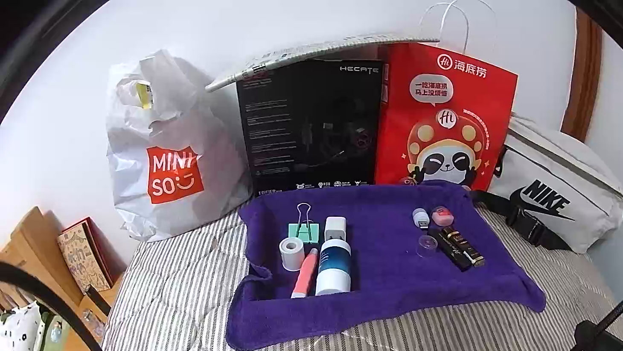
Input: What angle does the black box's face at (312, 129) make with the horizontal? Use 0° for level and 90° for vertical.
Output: 90 degrees.
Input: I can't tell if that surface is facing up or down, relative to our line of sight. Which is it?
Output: Down.
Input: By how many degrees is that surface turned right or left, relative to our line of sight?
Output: 4 degrees right.
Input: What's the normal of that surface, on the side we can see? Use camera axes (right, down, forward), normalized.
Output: (0.06, 0.43, -0.90)
